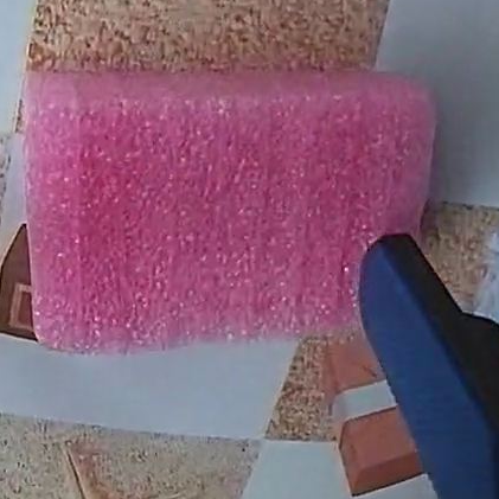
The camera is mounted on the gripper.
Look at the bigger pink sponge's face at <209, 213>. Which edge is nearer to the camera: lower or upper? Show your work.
Normal (right, down, forward): (0.25, 0.45, -0.85)
Result: Upper.
